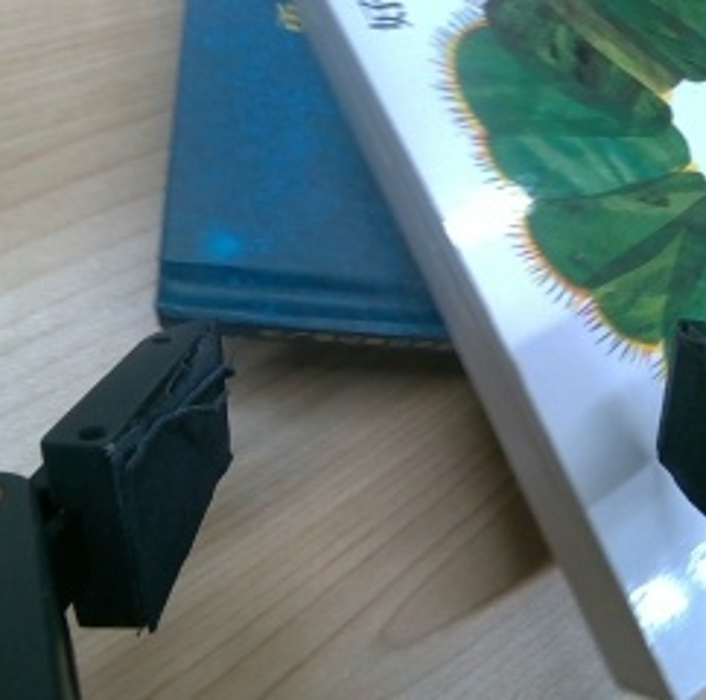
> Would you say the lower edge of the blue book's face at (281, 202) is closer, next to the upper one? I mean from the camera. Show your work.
Normal (right, down, forward): x=0.19, y=-0.26, z=-0.95
Result: Yes.
